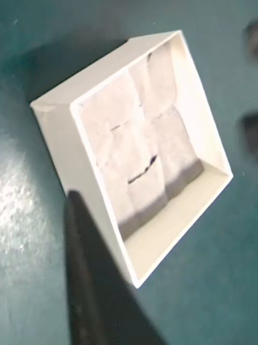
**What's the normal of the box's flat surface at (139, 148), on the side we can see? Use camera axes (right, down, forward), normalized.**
x=0.68, y=0.19, z=-0.71

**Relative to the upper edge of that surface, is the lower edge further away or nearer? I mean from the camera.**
further away

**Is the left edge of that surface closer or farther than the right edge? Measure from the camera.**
closer

